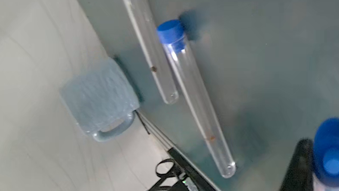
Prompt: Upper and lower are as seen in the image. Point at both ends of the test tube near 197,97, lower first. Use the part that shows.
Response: 230,176 and 165,21

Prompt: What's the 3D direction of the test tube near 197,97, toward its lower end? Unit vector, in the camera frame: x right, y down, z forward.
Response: x=0.37, y=0.71, z=0.59

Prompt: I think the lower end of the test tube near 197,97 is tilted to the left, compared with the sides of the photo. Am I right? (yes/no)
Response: no

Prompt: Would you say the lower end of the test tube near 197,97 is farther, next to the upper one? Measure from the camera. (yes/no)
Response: yes

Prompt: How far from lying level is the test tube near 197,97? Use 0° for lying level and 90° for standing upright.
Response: 2 degrees

